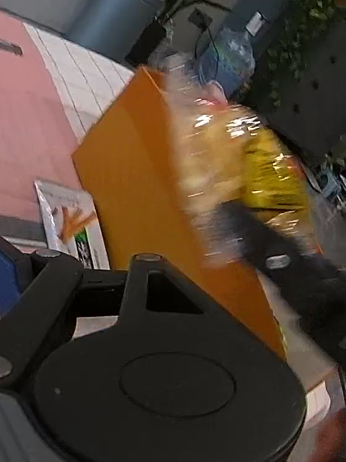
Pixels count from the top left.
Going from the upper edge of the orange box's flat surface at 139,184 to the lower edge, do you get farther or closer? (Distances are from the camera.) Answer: Closer
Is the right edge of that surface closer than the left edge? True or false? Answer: True
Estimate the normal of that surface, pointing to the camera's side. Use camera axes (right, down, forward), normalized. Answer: (-0.57, -0.10, -0.81)
